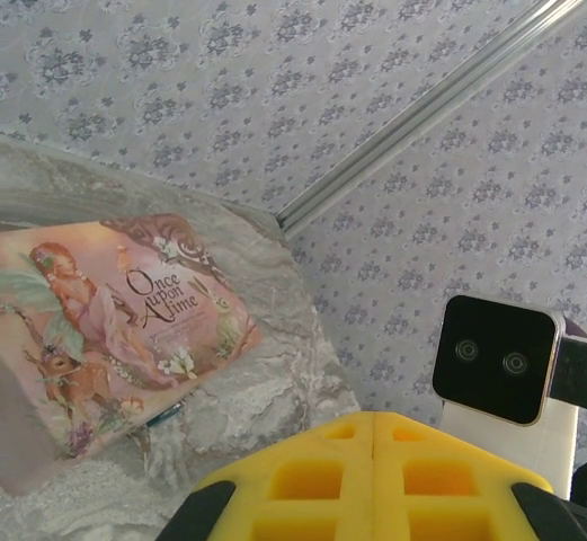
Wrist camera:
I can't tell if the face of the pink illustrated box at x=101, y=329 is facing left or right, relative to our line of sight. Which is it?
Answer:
Right.
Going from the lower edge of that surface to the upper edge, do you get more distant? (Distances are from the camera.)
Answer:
Yes.
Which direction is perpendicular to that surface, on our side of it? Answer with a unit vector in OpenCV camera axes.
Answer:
x=0.70, y=-0.52, z=-0.48
